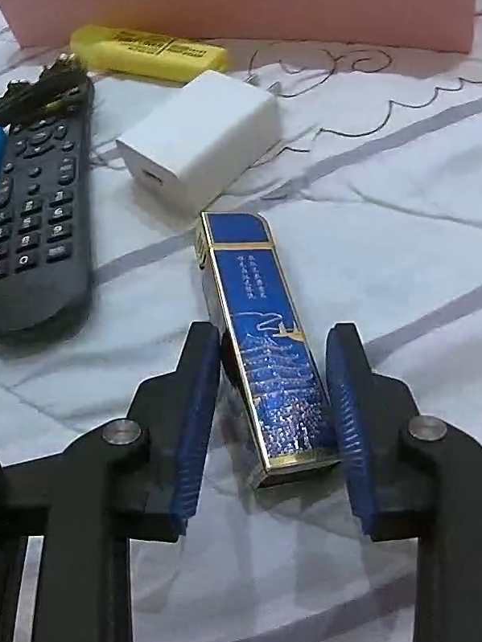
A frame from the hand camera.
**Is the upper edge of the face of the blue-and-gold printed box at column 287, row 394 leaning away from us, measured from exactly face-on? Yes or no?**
yes

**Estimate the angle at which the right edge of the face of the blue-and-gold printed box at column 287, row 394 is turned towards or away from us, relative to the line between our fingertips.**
8° away

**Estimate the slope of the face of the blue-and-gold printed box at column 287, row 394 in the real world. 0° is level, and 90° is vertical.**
18°

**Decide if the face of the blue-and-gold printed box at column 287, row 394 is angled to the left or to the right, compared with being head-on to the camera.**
right

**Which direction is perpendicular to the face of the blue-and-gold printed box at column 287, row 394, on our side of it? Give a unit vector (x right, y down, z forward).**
x=0.10, y=-0.49, z=-0.87

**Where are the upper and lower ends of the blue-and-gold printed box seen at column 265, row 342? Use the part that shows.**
column 225, row 206 and column 307, row 476

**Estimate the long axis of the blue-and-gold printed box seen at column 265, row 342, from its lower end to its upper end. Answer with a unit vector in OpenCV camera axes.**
x=-0.23, y=-0.83, z=0.51

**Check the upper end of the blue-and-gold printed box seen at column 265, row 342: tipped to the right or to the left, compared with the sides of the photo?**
left

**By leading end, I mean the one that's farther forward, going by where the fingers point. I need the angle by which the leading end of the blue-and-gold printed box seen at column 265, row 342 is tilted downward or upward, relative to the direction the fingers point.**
32° up

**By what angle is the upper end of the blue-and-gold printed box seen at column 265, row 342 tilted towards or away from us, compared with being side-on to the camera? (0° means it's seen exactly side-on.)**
30° away

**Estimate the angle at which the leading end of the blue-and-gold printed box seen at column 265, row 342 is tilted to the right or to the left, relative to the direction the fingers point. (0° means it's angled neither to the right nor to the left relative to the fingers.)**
18° left

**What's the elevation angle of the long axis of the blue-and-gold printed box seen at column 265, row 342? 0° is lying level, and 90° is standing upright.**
1°

